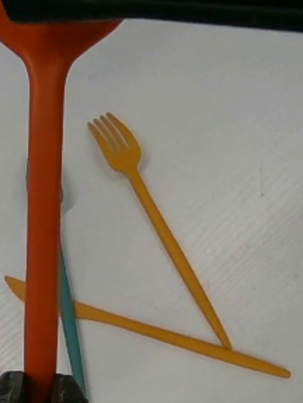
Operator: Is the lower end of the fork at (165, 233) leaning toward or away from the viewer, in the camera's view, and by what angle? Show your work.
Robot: Ends: lower (228, 349); upper (100, 115)
Axis, upper to lower (right, down, forward): (0.48, 0.85, -0.24)
Result: toward the viewer by 11°
